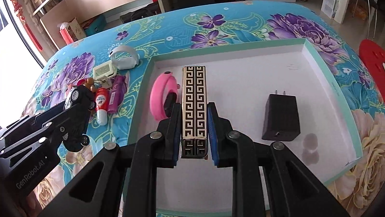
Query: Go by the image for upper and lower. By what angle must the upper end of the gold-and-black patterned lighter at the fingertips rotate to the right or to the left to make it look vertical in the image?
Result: Turn it right by 1°
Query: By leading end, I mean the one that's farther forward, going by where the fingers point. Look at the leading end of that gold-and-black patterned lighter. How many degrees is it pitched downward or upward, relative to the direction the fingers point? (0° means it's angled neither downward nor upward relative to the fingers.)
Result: Up by 41°
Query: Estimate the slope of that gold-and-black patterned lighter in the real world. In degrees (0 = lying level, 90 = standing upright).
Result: 8°
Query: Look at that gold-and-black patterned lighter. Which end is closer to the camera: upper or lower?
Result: Lower
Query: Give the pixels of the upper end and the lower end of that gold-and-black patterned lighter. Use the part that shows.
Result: 193,66 and 195,158
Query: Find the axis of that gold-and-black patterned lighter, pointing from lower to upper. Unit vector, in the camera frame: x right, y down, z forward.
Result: [-0.01, -0.95, 0.32]
